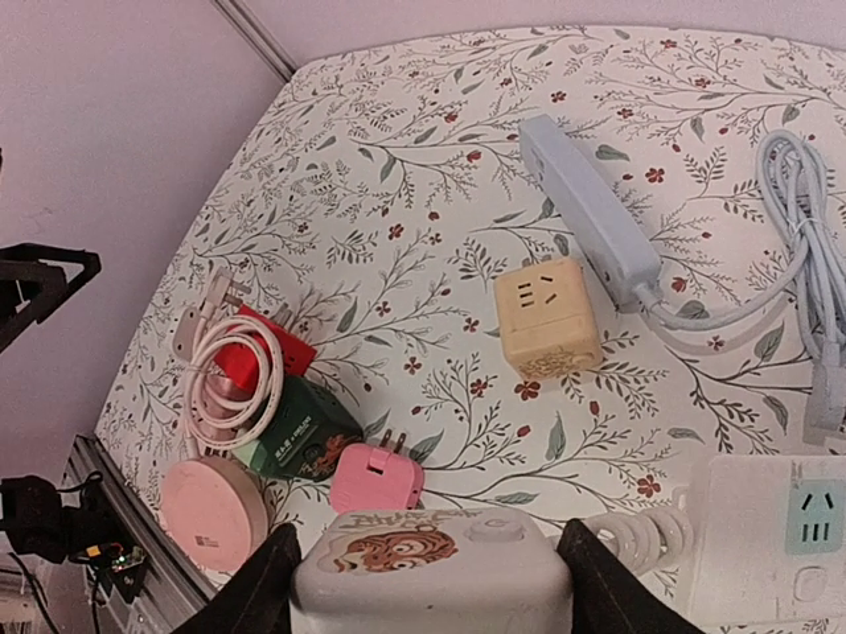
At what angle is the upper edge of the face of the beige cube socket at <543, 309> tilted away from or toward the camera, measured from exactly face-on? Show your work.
Normal (right, down, forward): x=-0.44, y=-0.40, z=-0.81
Result: 25 deg away from the camera
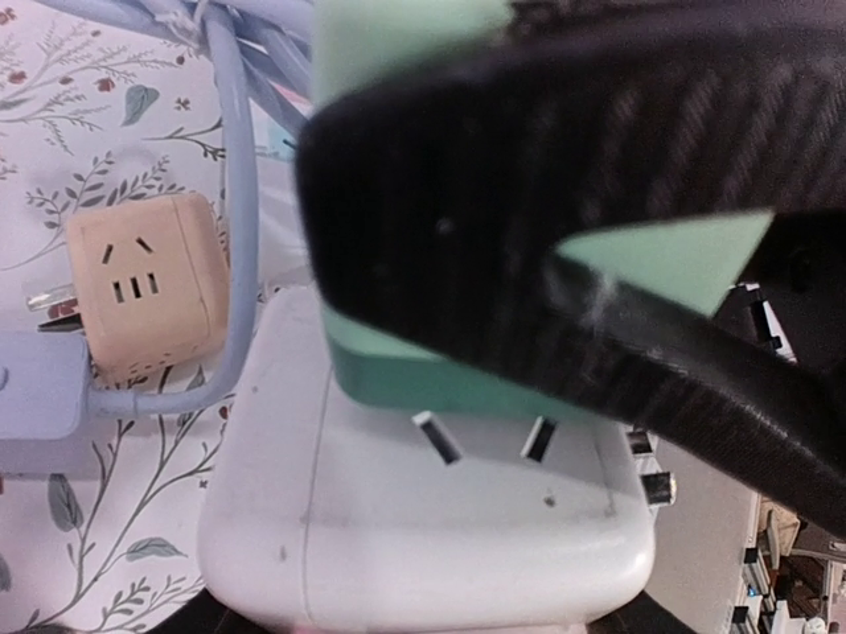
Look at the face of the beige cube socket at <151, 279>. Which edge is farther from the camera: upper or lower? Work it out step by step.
Normal (right, down, forward): x=0.61, y=-0.20, z=-0.77
Result: The upper edge
